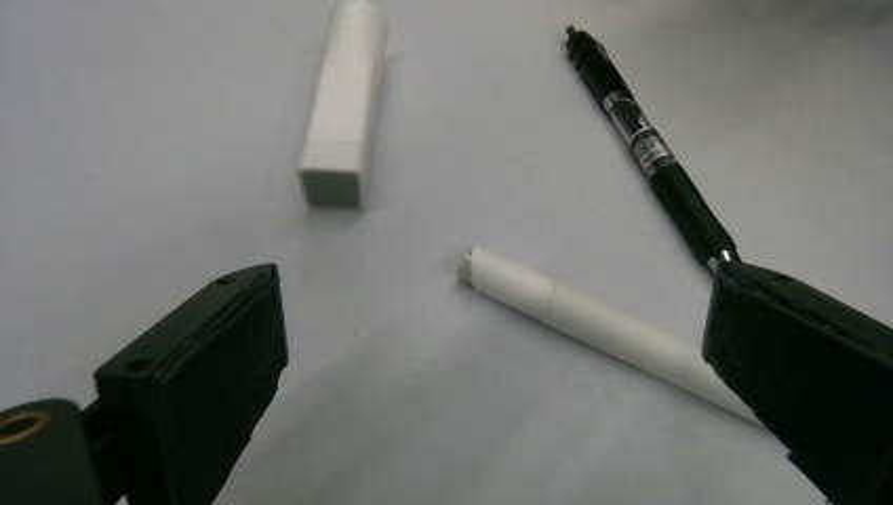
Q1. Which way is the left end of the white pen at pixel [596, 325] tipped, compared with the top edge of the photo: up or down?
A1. Up

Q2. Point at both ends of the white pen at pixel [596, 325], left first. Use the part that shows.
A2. [462, 259] and [764, 408]

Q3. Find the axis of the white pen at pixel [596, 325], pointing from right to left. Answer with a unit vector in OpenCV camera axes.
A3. x=-0.89, y=-0.44, z=0.10

